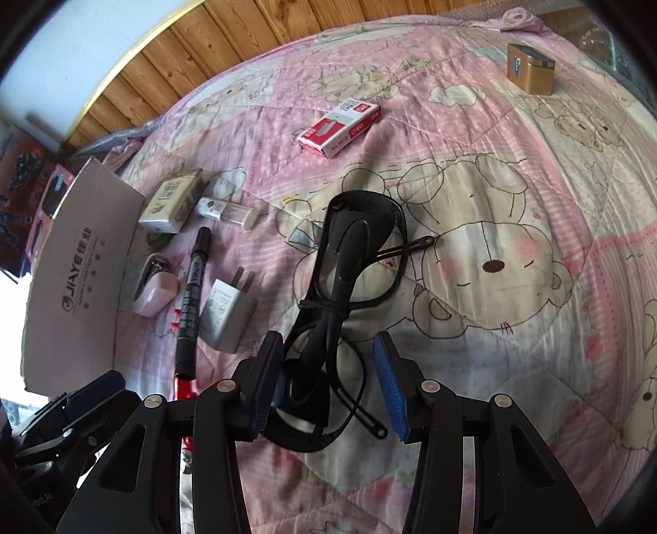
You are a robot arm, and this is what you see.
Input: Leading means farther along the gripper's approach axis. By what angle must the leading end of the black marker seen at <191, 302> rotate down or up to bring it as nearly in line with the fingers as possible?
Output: Turn it down by 32°.
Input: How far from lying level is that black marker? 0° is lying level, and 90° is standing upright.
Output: 15°.
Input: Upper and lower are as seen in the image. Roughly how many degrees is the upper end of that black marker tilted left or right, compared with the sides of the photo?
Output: Right by 9°.
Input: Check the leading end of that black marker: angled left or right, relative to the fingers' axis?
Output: Left.
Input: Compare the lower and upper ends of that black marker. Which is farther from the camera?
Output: Upper.
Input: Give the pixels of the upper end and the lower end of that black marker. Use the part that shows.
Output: <206, 227> and <183, 379>
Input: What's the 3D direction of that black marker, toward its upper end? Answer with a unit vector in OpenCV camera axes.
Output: (-0.22, -0.69, 0.69)
